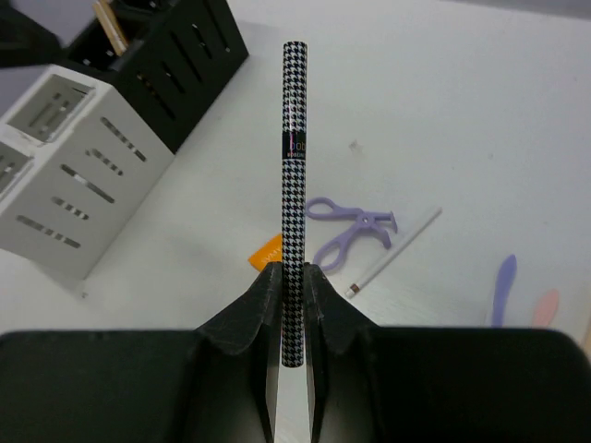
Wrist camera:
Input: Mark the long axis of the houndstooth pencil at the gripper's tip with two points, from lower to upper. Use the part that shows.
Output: (290, 366) and (295, 41)
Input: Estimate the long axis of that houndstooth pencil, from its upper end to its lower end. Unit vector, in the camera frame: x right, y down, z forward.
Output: [-0.02, 1.00, 0.05]
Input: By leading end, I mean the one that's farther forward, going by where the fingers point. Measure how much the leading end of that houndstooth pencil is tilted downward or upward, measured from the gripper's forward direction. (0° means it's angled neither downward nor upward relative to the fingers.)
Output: up by 44°
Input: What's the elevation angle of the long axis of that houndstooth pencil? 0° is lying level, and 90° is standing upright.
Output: 28°
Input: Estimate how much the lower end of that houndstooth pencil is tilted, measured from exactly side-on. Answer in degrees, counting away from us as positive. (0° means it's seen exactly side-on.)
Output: 1
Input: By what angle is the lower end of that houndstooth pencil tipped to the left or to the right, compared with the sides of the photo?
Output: left by 1°
